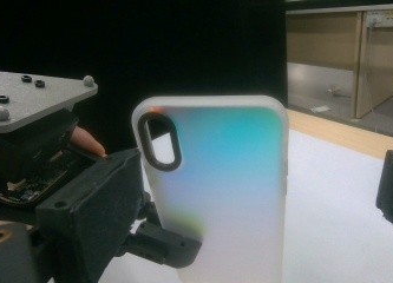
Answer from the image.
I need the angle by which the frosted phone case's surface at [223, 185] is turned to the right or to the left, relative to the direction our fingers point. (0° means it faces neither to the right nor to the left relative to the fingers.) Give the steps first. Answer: Normal (right, down, forward): [-0.21, 0.49, -0.84]
Fingers: [0.14, -0.31, 0.94]
Result: To the left by 5°.
